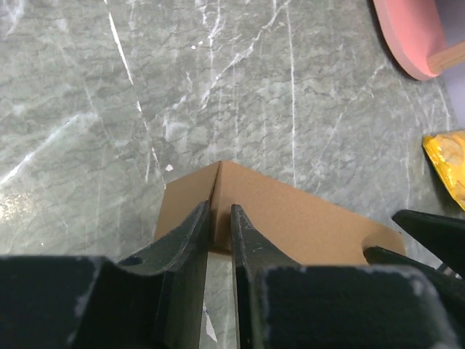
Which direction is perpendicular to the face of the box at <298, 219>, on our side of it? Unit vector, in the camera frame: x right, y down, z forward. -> [0.54, -0.25, -0.81]
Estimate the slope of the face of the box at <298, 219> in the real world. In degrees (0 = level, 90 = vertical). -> 6°
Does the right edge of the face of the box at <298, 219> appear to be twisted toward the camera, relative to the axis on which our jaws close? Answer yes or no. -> no
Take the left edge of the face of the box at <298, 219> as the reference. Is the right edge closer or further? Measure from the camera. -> further
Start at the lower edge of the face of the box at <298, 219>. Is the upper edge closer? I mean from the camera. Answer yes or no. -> no
